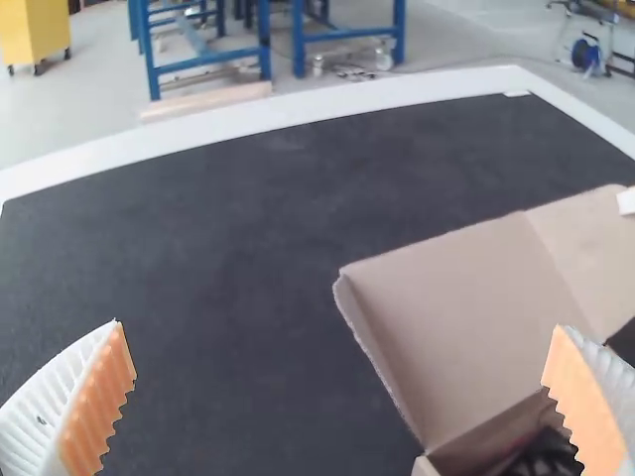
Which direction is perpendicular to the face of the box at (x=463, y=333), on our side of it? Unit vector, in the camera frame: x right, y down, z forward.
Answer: (0.20, -0.45, -0.87)
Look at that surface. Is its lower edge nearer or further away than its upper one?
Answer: nearer
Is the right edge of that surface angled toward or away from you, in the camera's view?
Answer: away
